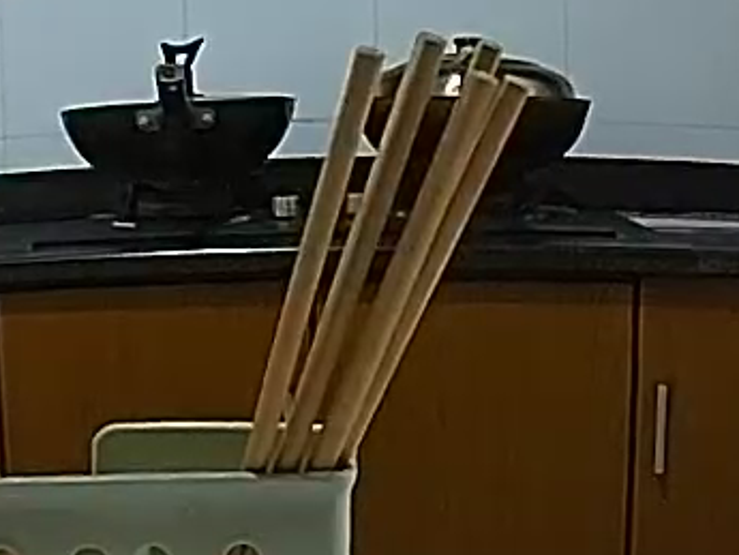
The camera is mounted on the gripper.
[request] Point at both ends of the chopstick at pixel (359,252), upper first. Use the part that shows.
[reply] (434,34) and (286,471)
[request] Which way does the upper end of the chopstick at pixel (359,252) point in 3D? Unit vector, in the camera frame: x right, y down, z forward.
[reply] [0.30, -0.87, -0.39]
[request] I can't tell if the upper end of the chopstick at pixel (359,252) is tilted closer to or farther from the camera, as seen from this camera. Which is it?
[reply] Closer.
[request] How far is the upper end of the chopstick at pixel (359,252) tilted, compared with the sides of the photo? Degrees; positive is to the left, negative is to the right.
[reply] -19
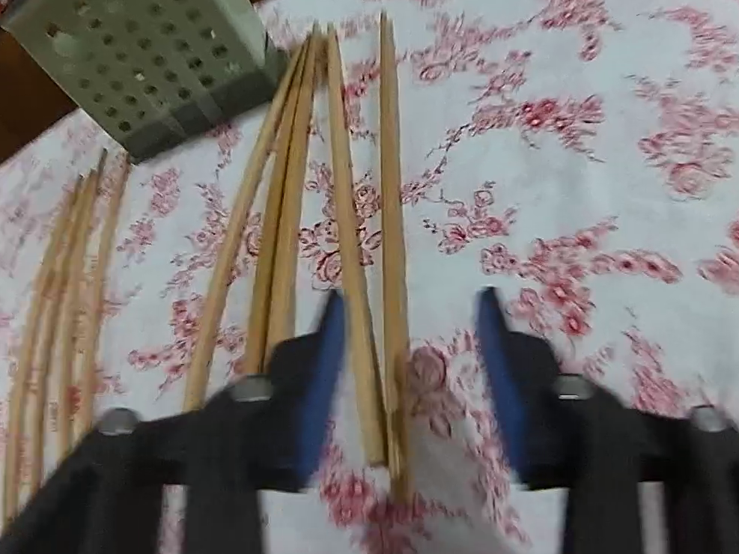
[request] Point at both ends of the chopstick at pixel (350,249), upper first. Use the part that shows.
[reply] (330,31) and (379,465)
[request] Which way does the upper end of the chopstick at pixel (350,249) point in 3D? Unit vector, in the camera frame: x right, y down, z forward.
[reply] [-0.12, -0.87, 0.48]
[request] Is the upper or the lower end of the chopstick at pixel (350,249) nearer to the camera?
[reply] Lower.
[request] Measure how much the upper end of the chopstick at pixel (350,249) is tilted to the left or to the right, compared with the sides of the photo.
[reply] Left by 6°.
